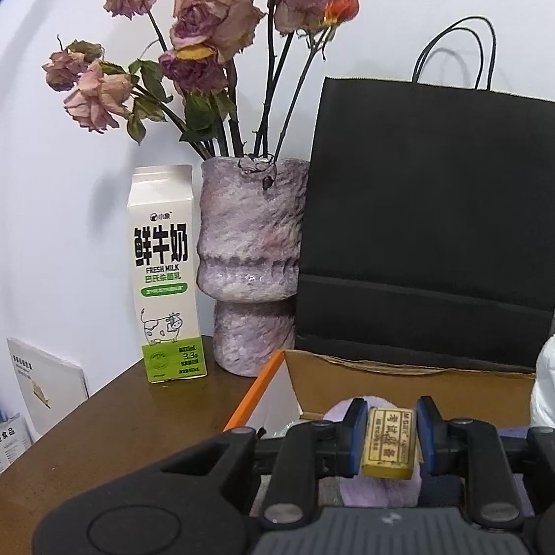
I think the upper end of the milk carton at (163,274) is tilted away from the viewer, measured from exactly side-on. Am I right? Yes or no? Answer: No.
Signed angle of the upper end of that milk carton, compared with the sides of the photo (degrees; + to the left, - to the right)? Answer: 4
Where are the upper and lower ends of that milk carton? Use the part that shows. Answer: (162,166) and (177,381)
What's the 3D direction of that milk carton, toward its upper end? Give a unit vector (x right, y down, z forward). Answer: x=-0.01, y=-0.98, z=-0.22
